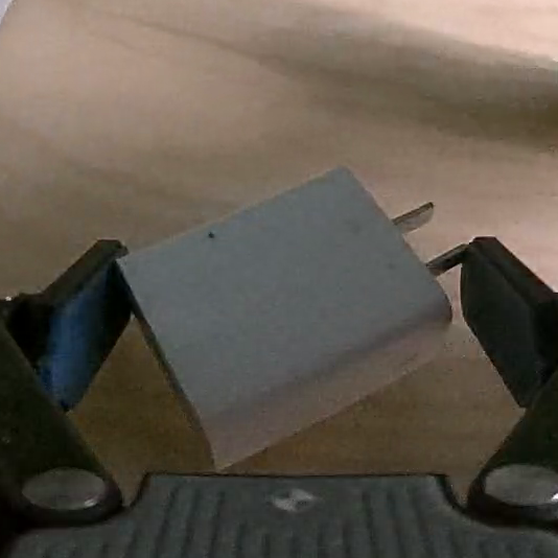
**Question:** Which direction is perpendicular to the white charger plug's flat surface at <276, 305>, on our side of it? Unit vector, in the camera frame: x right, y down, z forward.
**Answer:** x=0.00, y=-0.50, z=-0.86

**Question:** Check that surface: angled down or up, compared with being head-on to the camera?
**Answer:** Up

